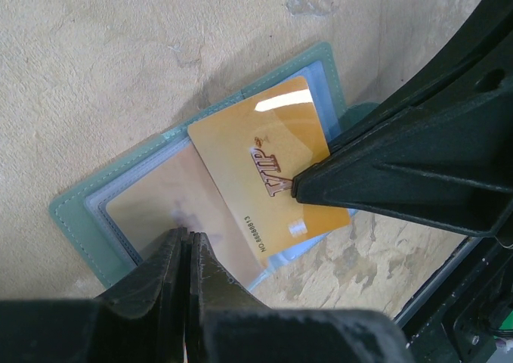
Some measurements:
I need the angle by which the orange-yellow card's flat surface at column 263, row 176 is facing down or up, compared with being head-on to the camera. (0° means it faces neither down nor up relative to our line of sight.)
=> 21° down
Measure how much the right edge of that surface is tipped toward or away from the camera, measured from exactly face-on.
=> 5° away
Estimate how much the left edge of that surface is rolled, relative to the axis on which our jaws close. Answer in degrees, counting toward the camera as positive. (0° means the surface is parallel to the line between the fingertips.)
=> -5
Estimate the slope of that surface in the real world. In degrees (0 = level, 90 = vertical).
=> 30°
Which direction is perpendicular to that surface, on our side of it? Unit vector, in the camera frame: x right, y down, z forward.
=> (0.07, 0.37, -0.92)
